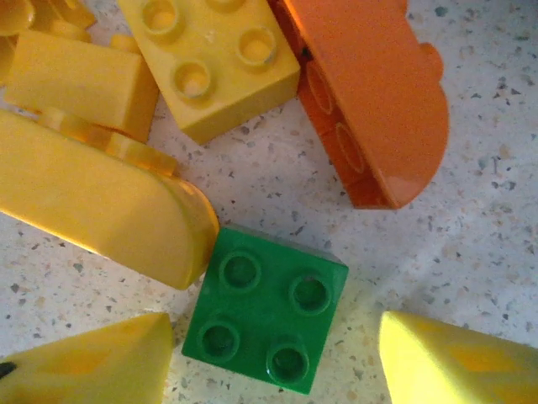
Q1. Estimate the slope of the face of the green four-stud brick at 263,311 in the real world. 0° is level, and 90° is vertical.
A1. 3 deg

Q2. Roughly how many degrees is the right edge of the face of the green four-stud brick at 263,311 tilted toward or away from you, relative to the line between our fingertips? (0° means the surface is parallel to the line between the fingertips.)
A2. away by 1 deg

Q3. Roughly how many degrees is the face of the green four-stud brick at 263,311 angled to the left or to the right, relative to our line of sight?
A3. left by 1 deg

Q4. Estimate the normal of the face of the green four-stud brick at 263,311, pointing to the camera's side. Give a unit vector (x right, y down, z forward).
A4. x=0.00, y=-0.05, z=-1.00

